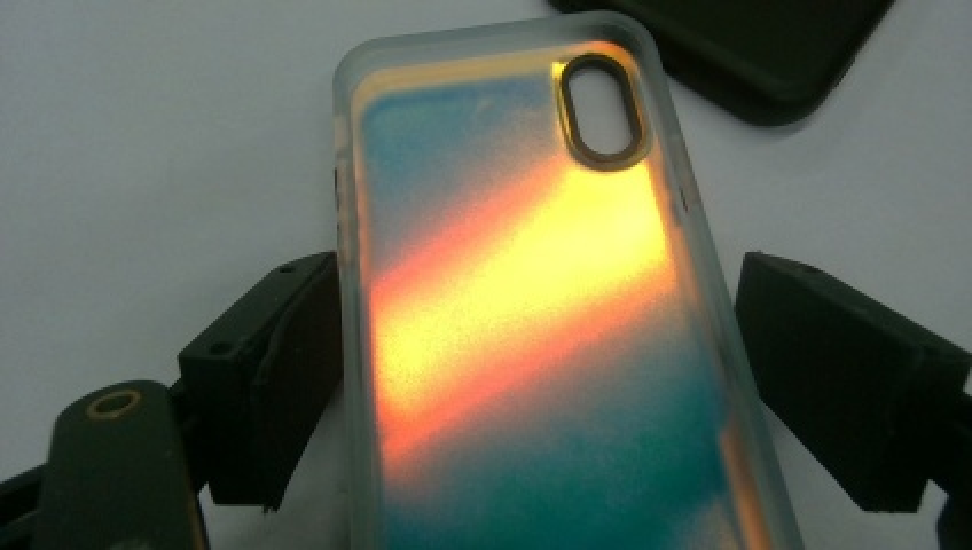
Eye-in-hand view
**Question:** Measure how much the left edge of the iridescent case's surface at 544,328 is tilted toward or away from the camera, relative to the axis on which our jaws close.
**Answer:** 4° away from the camera

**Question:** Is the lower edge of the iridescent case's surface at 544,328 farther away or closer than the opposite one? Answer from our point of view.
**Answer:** closer

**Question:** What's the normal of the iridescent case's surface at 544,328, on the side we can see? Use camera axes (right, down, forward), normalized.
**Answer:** (-0.06, -0.29, -0.95)

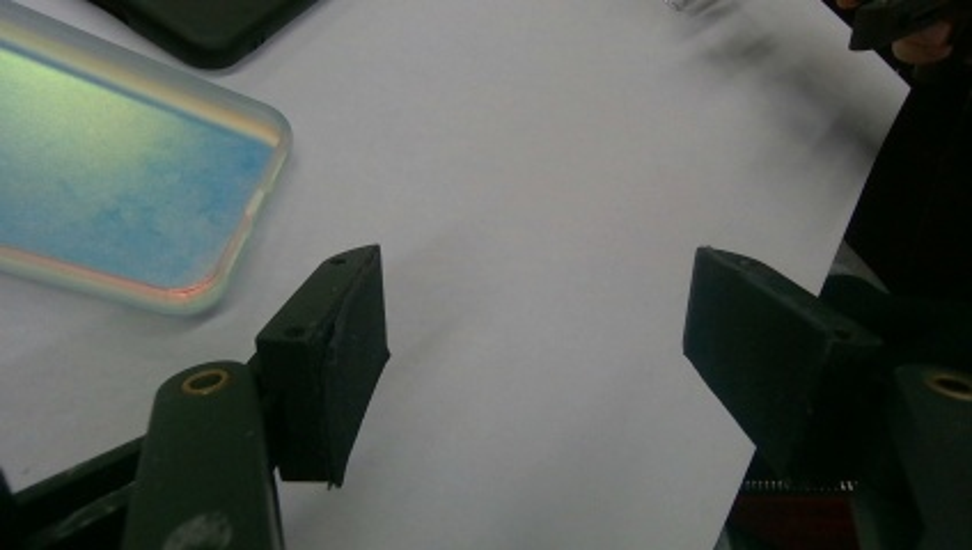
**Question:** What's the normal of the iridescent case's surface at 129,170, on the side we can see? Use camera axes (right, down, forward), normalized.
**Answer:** (0.40, -0.43, -0.81)

